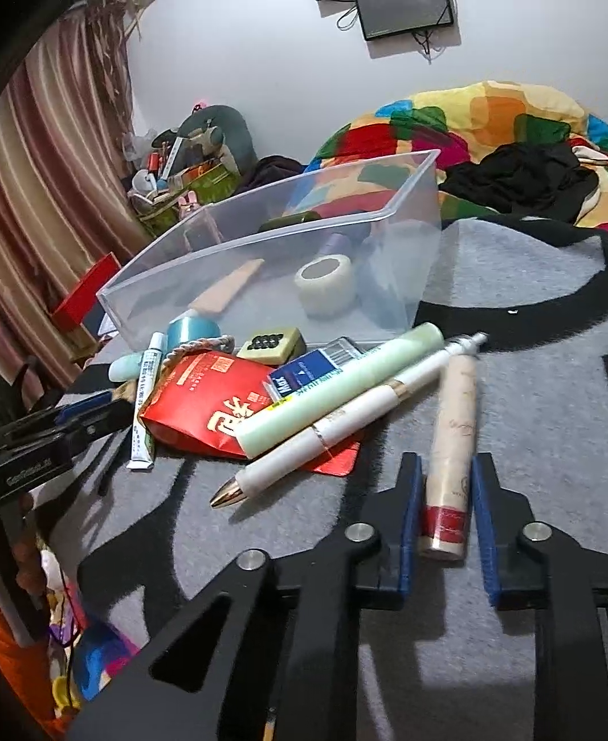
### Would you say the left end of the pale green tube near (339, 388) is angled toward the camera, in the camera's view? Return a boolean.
True

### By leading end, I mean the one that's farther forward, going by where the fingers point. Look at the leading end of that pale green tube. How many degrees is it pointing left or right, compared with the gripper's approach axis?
49° right

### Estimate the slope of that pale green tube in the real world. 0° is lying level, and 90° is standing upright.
8°

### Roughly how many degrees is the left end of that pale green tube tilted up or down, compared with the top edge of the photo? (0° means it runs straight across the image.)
29° down

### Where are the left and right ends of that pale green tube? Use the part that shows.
(240, 445) and (441, 332)

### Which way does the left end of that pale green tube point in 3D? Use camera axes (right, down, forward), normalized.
(-0.87, 0.45, -0.22)

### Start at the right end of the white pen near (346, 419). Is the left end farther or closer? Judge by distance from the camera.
Closer

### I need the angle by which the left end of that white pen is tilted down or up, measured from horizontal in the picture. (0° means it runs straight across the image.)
33° down

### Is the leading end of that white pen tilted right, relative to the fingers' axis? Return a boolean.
True

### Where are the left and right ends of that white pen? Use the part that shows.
(212, 508) and (484, 332)

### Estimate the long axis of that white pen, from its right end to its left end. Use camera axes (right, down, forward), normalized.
(-0.86, 0.49, -0.15)

